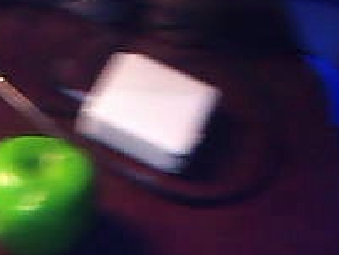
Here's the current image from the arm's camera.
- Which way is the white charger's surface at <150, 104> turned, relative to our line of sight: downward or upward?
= up
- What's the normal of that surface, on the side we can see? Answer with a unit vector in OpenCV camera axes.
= (0.27, -0.69, -0.68)
